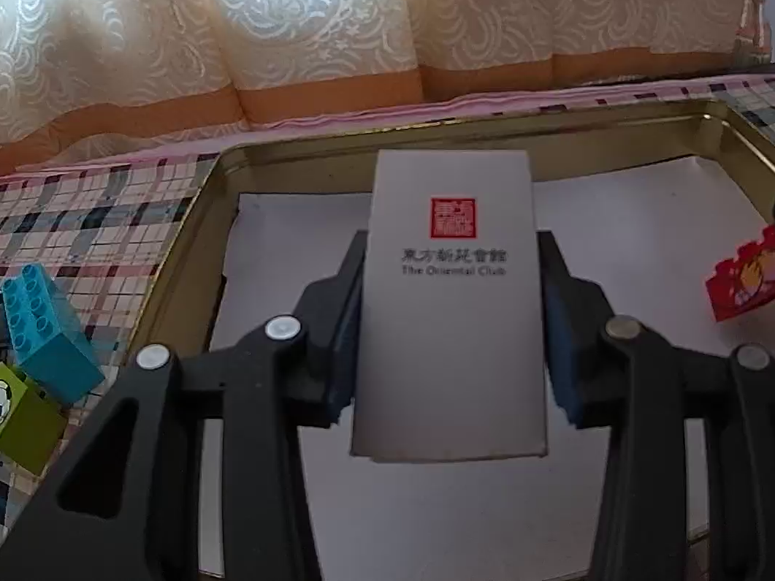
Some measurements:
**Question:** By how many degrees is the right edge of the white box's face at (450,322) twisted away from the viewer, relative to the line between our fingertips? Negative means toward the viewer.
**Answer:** 0

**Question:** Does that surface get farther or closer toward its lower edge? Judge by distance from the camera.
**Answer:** Closer.

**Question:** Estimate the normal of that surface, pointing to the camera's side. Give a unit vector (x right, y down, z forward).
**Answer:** x=-0.12, y=-0.28, z=-0.95

